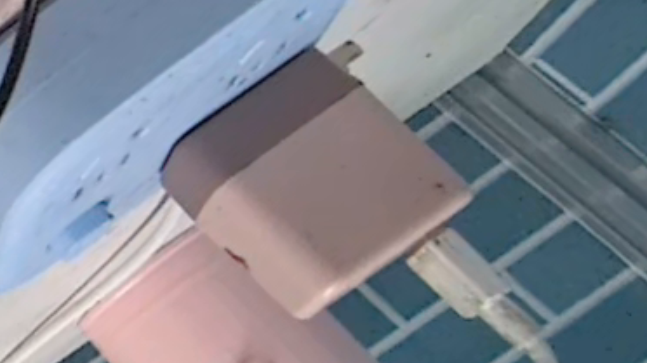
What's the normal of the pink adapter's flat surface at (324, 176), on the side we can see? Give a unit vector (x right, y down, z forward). [0.21, -0.30, -0.93]
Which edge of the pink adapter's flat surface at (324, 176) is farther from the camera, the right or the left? right
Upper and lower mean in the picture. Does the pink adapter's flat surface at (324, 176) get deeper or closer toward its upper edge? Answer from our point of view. deeper
